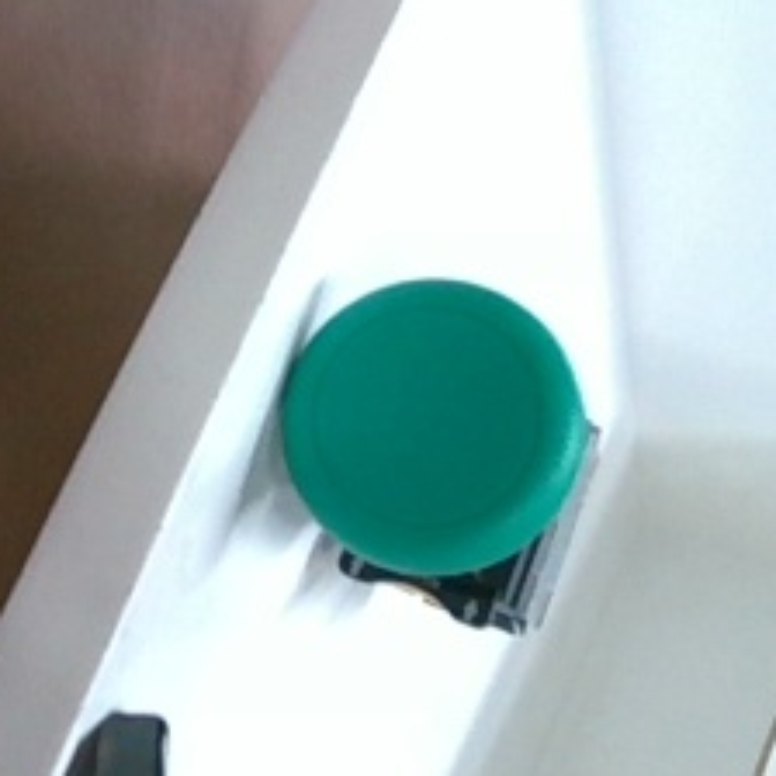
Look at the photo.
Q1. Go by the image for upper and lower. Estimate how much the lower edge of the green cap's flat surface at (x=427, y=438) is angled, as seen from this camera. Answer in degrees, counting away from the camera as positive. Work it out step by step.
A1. Normal (right, down, forward): [0.04, -0.16, -0.99]
Result: -7

